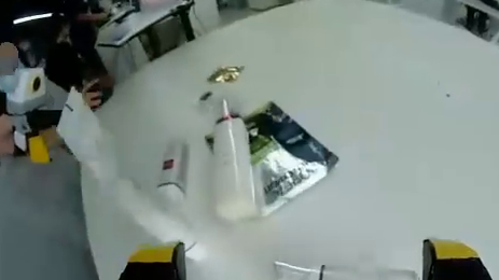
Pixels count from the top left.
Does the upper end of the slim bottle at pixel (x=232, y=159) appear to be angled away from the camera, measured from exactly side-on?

Yes

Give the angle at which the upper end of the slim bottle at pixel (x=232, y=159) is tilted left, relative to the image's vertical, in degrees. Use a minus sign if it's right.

6

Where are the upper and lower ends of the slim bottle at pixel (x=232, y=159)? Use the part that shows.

(x=228, y=99) and (x=240, y=219)

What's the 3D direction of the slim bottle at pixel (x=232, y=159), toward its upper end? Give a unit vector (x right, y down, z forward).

(-0.12, -0.75, 0.65)

